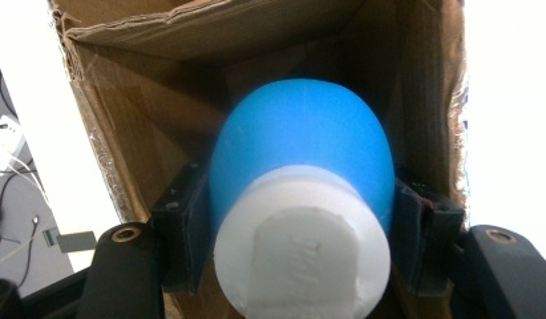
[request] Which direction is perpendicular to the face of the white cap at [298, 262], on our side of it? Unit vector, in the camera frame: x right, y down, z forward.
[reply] [-0.06, 0.16, -0.99]
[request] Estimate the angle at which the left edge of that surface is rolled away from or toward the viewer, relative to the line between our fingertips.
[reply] away by 5°
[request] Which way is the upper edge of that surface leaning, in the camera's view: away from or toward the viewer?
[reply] toward
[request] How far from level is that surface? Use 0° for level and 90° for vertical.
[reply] 6°
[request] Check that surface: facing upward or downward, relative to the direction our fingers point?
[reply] up
